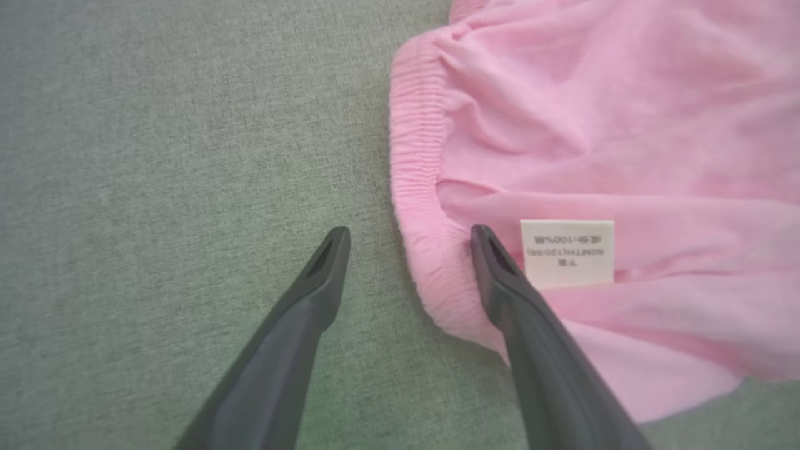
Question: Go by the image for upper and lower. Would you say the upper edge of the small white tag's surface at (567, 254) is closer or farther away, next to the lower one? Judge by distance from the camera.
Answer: Closer

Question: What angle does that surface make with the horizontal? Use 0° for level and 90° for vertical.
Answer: 33°

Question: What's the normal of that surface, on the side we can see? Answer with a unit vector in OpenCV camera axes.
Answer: (-0.14, 0.33, -0.93)

